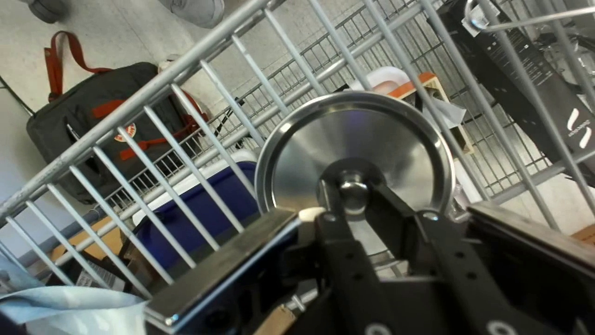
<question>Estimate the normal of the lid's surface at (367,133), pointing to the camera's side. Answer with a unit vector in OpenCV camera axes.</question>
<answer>(-0.09, 0.19, -0.98)</answer>
